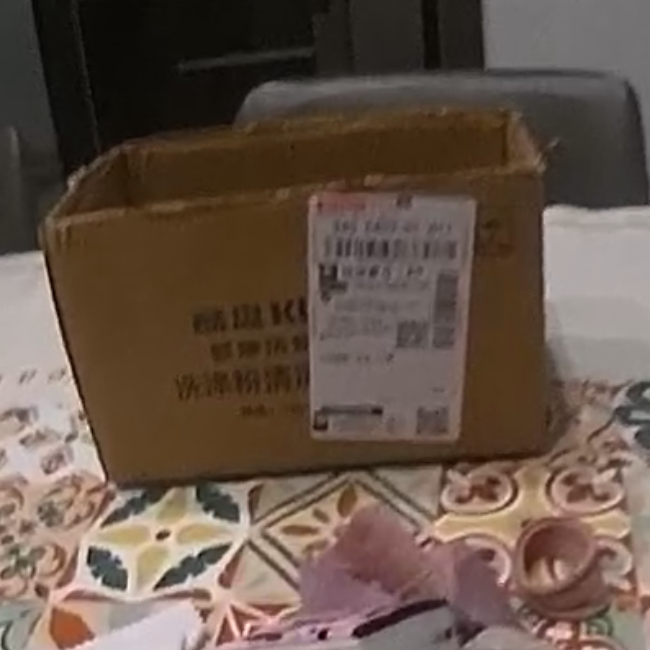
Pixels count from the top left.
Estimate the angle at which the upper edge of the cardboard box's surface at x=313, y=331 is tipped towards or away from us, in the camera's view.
26° towards us
